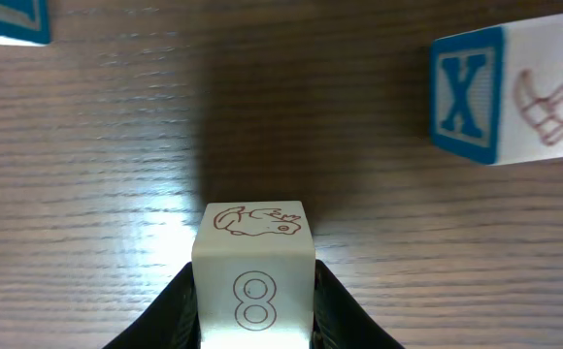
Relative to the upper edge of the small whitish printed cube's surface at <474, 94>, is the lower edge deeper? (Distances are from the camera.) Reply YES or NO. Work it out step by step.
Normal (right, down, forward): x=-0.99, y=0.14, z=-0.04
Result: YES

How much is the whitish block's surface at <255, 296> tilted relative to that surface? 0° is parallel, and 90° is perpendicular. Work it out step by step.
Normal (right, down, forward): x=0.11, y=0.24, z=-0.96
Other normal: x=-0.99, y=0.14, z=-0.04
Result: 88°

